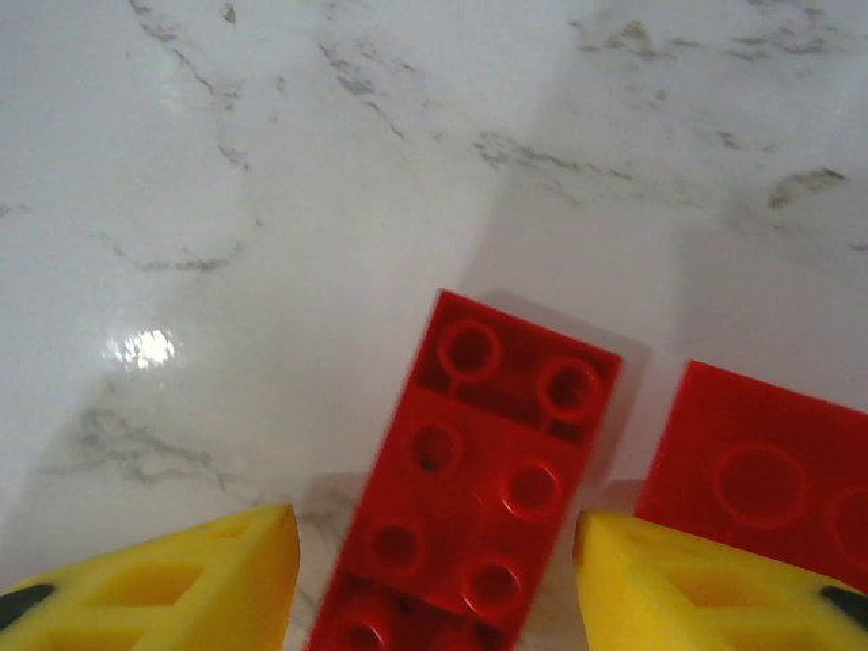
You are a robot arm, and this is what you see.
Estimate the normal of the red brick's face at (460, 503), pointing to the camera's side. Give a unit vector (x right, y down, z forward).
[-0.04, 0.00, -1.00]
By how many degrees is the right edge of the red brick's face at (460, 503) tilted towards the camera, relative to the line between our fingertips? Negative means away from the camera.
2
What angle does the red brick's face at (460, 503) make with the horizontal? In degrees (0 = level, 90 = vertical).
1 deg
